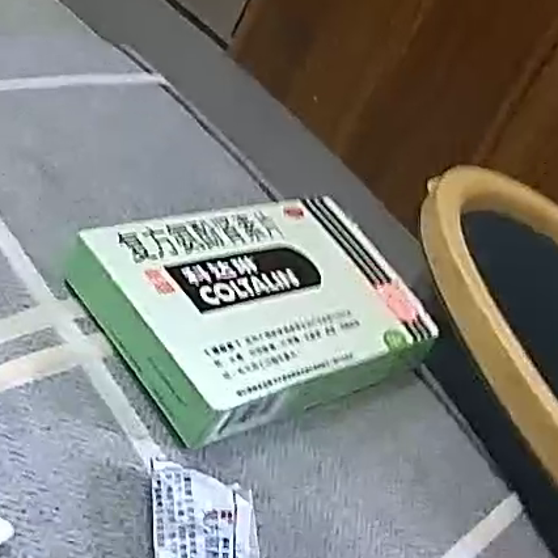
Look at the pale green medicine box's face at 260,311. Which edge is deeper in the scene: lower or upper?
the upper edge

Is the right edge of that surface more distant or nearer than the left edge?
more distant

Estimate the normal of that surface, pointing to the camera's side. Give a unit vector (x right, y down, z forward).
(0.48, -0.70, -0.53)

